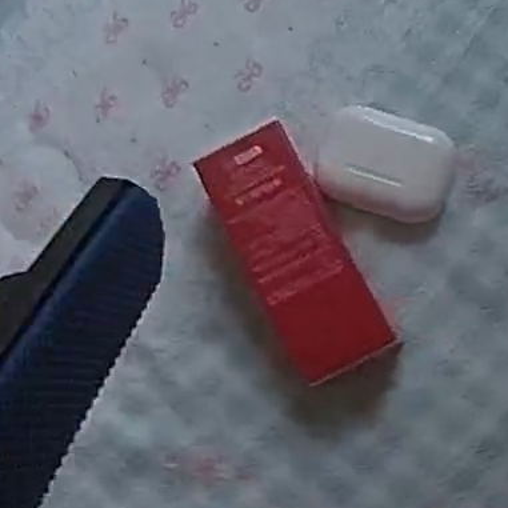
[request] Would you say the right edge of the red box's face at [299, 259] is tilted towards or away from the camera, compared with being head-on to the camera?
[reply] towards the camera
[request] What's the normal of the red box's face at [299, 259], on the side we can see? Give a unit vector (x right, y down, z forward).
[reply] [-0.24, -0.11, -0.97]
